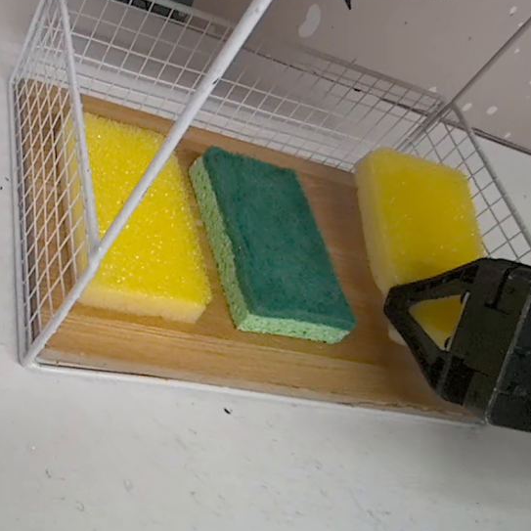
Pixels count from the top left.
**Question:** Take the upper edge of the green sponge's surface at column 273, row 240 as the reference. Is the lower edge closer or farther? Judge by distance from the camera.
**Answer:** closer

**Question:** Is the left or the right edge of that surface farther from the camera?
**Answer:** the right edge

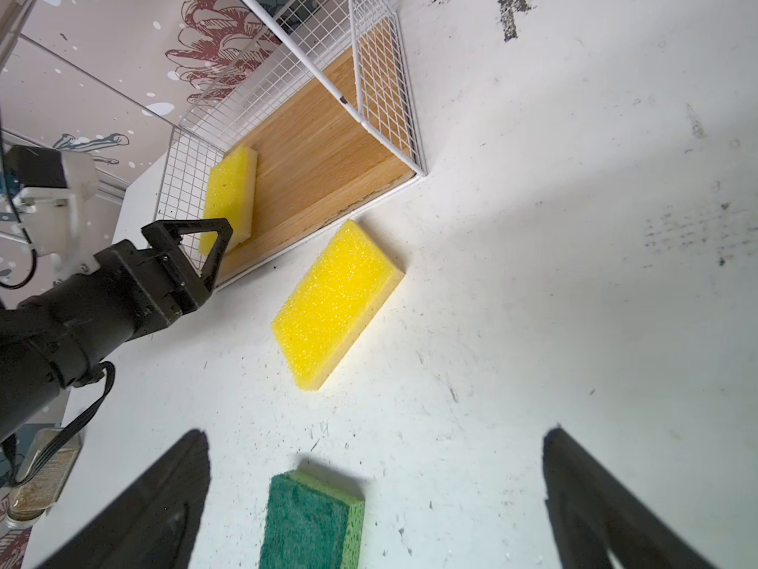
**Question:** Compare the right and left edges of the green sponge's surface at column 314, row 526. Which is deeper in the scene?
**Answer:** the left edge

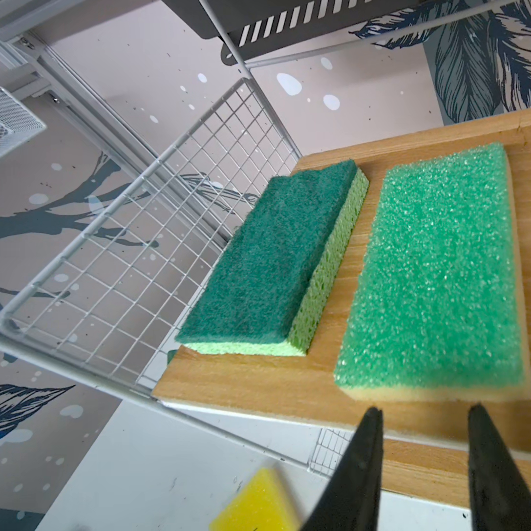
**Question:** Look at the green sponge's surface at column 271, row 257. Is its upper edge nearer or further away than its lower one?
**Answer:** further away

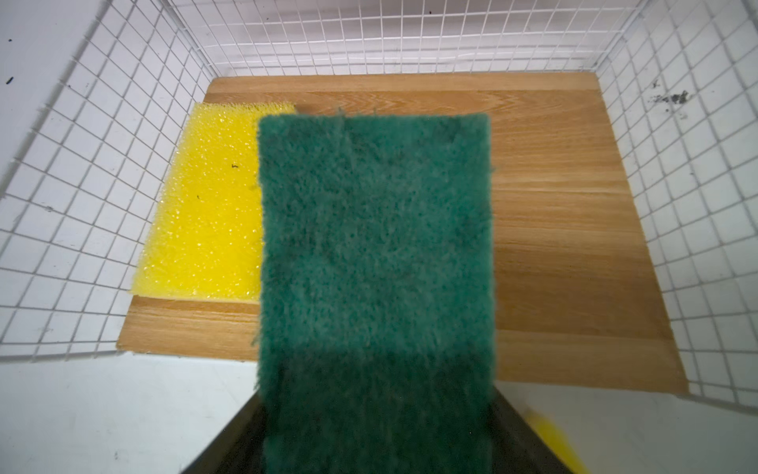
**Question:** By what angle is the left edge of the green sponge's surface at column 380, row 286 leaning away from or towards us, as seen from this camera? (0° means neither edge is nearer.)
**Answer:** 0°

